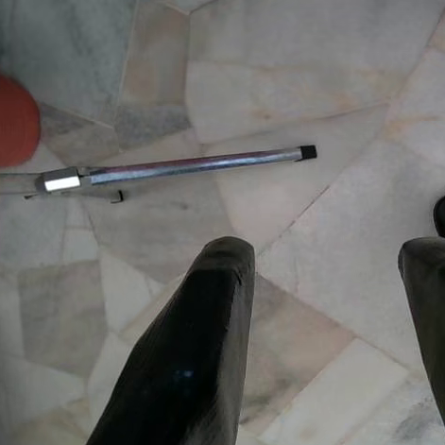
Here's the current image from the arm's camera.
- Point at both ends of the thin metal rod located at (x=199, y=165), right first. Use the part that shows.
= (x=302, y=153) and (x=82, y=178)
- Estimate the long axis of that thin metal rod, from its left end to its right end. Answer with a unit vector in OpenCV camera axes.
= (0.89, -0.19, 0.42)
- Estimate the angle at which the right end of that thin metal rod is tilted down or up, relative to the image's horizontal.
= up by 6 deg
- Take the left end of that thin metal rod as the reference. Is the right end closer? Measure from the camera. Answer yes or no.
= no
